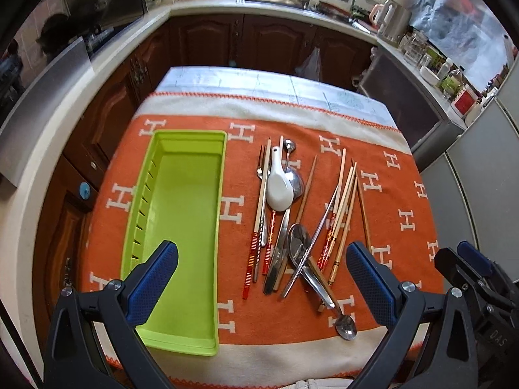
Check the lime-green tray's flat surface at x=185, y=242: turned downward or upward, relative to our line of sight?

up

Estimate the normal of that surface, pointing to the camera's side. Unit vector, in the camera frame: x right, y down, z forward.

[0.16, -0.43, -0.89]

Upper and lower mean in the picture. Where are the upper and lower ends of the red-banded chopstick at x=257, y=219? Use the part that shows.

x=269, y=138 and x=245, y=299

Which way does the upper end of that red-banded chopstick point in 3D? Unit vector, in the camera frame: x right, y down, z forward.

[0.14, -0.89, 0.43]

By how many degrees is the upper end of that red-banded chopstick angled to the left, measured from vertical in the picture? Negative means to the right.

-9

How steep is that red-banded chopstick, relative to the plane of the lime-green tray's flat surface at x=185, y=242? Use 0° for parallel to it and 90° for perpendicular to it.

1°

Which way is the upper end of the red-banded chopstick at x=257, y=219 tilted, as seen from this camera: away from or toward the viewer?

away

